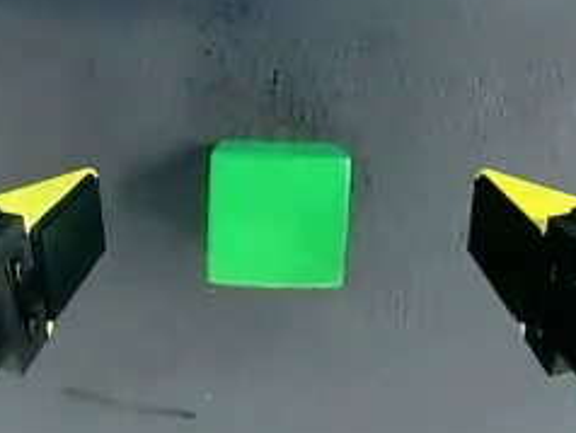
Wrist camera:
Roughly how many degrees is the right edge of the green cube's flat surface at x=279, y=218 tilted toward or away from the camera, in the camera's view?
4° away from the camera
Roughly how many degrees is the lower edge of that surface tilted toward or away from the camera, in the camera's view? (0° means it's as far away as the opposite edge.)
14° away from the camera
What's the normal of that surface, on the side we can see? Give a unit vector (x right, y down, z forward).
(0.08, 0.24, -0.97)
